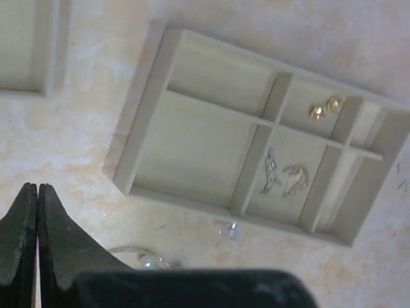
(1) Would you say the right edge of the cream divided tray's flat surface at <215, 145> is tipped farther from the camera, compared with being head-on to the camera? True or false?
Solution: True.
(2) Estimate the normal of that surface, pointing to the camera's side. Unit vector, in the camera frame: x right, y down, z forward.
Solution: x=0.48, y=0.25, z=-0.84
